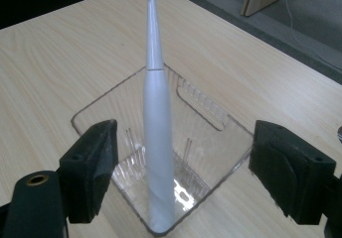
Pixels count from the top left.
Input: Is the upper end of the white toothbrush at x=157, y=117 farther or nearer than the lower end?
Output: nearer
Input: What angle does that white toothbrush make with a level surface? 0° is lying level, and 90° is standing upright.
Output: 43°
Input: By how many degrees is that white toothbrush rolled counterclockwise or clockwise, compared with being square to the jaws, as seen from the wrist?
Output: CCW by 3°
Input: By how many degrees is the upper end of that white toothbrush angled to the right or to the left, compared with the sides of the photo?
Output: left by 3°
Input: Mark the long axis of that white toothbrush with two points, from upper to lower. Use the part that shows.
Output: x=151, y=0 and x=163, y=232
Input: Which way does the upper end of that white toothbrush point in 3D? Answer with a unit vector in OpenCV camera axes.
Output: x=-0.04, y=-0.99, z=-0.14
